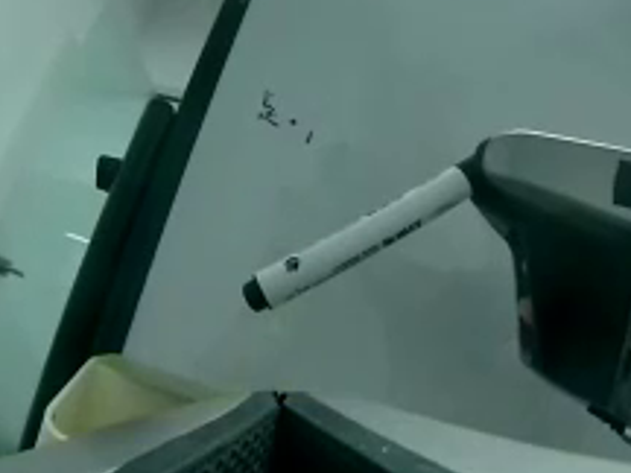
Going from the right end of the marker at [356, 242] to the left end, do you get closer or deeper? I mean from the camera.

closer

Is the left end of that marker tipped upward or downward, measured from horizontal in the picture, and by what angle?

down by 29 deg

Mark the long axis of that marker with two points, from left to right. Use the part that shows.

[246, 301] and [466, 179]

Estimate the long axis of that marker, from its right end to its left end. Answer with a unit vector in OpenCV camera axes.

[-0.87, 0.47, -0.10]

